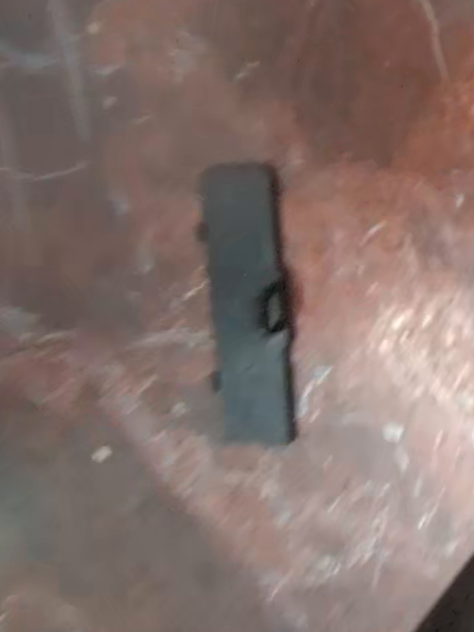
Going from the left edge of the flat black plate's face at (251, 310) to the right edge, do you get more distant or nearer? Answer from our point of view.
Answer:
Nearer
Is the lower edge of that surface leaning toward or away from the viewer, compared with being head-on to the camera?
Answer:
Away
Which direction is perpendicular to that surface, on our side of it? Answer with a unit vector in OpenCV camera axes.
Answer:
x=-0.70, y=0.21, z=-0.68
